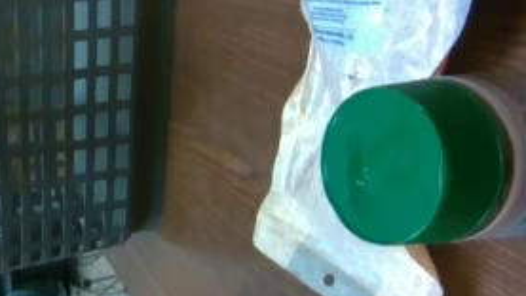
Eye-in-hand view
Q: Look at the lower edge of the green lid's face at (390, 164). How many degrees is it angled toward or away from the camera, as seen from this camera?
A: 5° away
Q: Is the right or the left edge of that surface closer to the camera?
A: Right
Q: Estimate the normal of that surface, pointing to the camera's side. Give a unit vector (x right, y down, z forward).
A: (-0.81, 0.05, -0.58)
